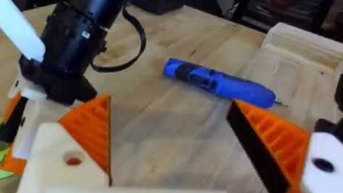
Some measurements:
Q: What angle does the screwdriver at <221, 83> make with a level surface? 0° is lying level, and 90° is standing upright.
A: 3 deg
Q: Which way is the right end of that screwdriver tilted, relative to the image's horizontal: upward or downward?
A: down
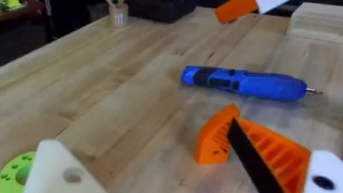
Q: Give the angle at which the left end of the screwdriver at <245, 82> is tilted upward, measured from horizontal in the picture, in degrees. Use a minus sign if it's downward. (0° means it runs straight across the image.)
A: 9
